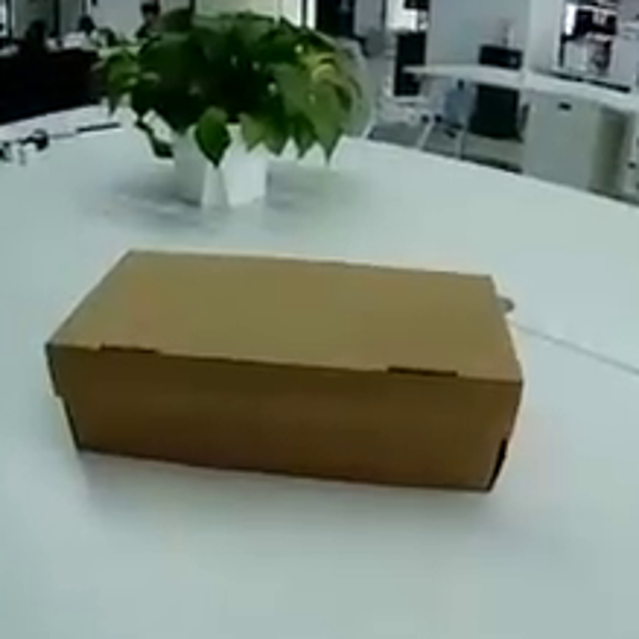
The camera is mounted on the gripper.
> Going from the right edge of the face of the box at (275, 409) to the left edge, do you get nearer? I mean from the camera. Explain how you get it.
Normal (right, down, forward): [-0.11, 0.51, -0.85]
Result: No.
